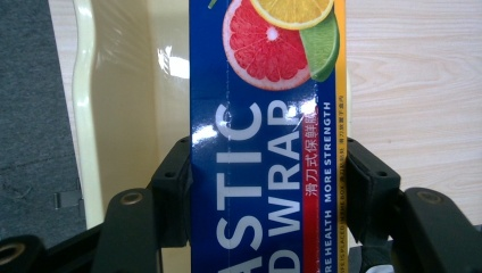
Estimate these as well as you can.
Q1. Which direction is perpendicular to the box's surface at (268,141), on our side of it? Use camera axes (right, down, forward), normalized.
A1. [0.03, -0.01, -1.00]

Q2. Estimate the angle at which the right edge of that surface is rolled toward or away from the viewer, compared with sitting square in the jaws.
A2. 2° away

